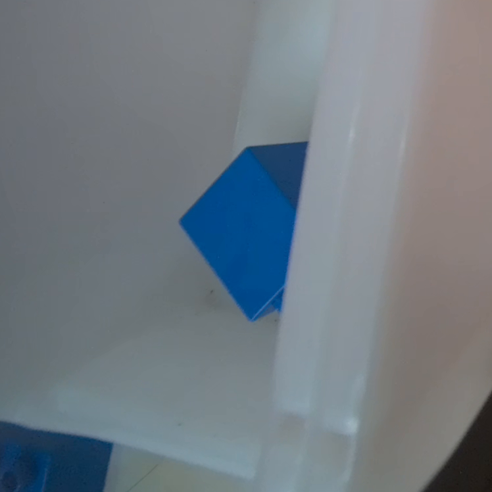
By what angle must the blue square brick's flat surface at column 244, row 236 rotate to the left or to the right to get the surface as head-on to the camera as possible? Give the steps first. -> Normal (right, down, forward): [-0.71, 0.17, -0.68]
Result: turn it to the right by 46 degrees
